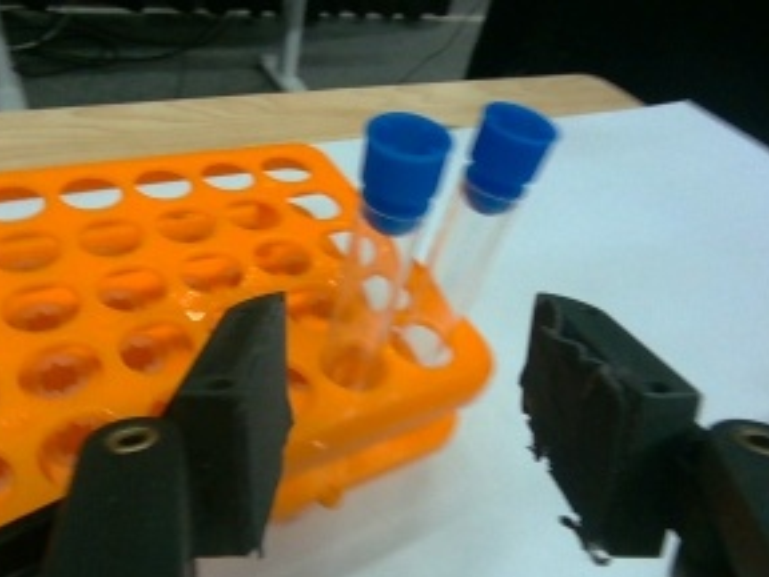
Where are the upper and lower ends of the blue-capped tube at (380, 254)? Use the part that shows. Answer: (417, 115) and (344, 387)
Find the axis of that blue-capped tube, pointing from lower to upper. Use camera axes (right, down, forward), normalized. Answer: x=0.19, y=-0.65, z=-0.73
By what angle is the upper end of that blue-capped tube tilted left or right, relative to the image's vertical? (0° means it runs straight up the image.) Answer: 15 deg right
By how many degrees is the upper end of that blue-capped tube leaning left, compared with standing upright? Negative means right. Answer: 2
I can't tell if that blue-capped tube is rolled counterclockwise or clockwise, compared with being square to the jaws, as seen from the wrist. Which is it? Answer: Clockwise
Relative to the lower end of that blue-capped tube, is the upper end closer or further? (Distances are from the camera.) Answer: Closer
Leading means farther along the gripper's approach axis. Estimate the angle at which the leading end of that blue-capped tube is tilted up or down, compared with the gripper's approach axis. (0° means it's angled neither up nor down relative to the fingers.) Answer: 56 deg down
